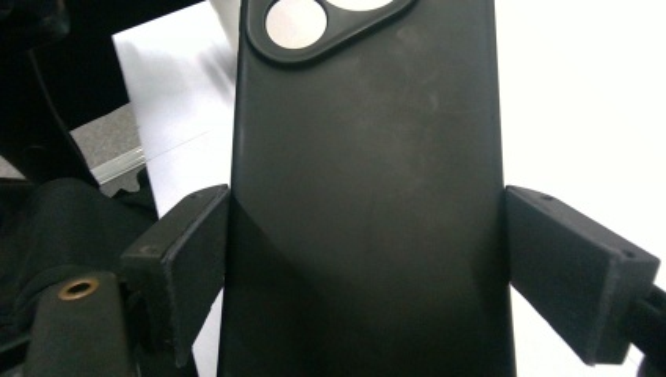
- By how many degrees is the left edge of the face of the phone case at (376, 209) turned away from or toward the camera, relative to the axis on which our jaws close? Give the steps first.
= Normal (right, down, forward): [-0.01, -0.12, -0.99]
Line between the fingertips: [1.00, 0.01, 0.01]
Result: 1 degree away.
